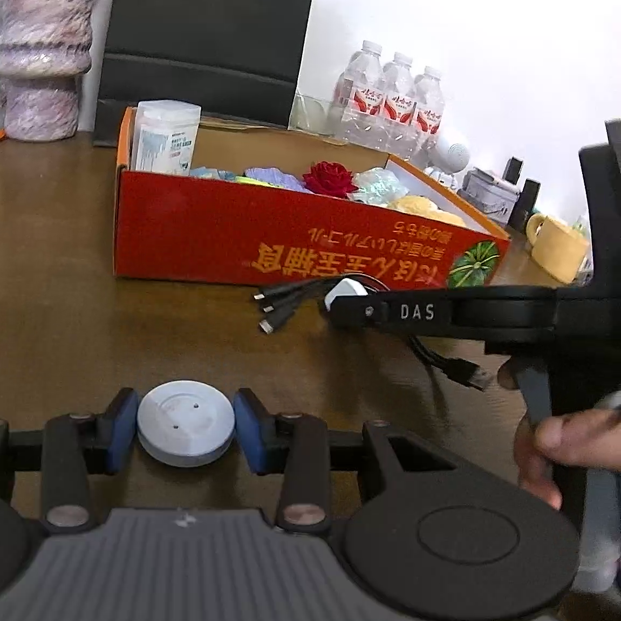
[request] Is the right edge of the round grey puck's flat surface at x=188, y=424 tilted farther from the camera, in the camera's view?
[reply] Yes.
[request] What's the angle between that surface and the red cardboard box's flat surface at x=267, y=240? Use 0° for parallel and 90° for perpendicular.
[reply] 85 degrees.
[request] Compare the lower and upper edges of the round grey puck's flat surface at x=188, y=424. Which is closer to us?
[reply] Lower.
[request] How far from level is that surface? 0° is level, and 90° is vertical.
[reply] 9 degrees.
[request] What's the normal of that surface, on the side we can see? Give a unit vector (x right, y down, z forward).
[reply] [0.33, -0.68, -0.65]
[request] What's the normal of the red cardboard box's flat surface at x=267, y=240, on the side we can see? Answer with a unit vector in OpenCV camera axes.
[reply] [0.31, 0.66, -0.68]
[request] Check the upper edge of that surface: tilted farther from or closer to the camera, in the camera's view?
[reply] Closer.
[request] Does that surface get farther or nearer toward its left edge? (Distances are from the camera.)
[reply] Nearer.
